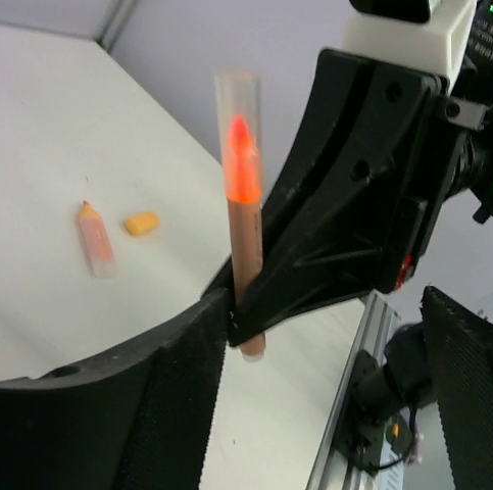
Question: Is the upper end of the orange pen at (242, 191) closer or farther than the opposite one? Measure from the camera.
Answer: closer

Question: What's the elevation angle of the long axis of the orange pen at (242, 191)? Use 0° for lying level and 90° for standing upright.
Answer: 52°

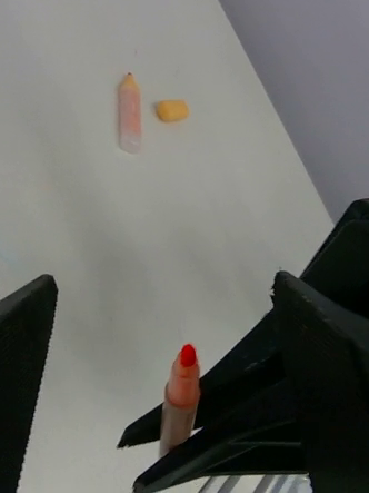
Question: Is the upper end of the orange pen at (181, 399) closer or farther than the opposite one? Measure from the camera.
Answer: closer

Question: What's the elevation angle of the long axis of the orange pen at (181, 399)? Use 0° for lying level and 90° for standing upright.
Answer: 49°

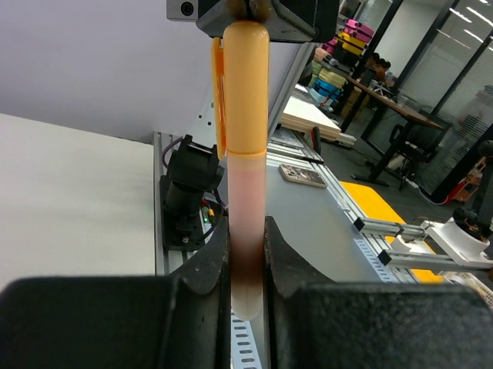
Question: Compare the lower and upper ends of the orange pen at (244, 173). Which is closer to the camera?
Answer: the upper end

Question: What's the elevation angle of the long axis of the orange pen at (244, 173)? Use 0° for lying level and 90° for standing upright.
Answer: 62°

